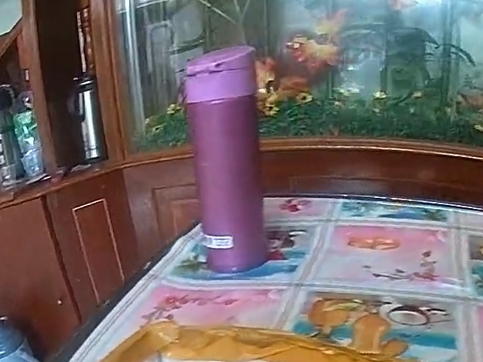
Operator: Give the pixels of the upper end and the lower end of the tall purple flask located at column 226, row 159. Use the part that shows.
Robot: column 214, row 49 and column 242, row 271
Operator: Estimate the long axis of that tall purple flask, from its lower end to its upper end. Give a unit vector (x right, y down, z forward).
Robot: x=-0.14, y=-0.97, z=-0.22
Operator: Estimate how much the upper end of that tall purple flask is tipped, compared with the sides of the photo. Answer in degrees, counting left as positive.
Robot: 7
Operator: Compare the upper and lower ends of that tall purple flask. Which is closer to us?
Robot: the upper end
